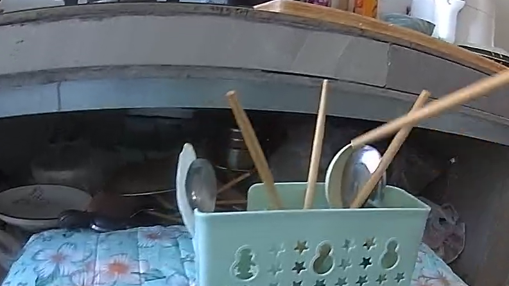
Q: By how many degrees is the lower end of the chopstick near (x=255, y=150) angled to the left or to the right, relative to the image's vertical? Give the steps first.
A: Ends: lower (x=280, y=209); upper (x=229, y=91)
Result: Right by 23 degrees.
